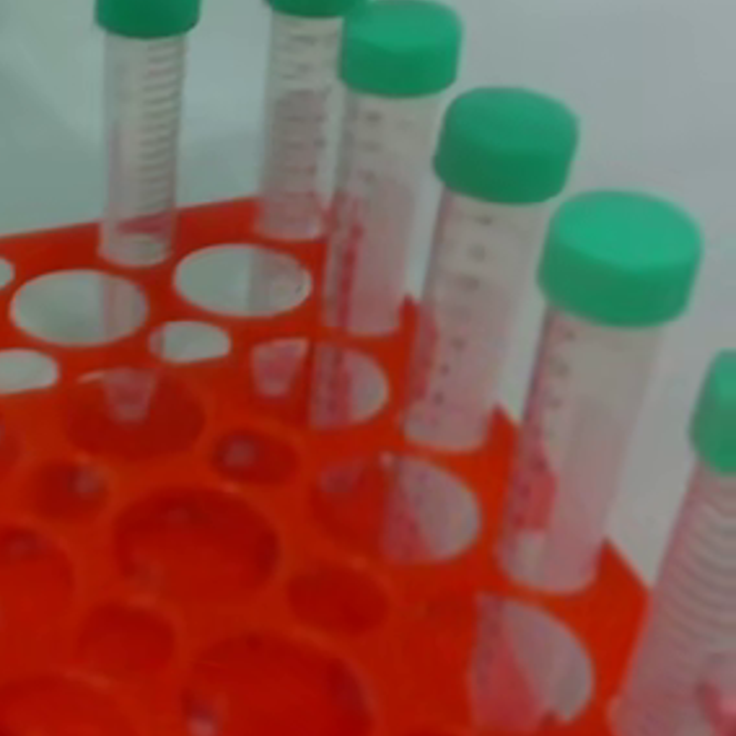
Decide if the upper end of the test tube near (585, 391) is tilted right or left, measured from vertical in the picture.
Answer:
Right
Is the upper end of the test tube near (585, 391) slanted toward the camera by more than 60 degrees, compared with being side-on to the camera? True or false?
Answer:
False
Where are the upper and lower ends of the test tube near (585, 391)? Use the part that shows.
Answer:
(637, 193) and (535, 587)
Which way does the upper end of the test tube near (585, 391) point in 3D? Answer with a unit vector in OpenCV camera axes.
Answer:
[0.11, -0.77, -0.63]
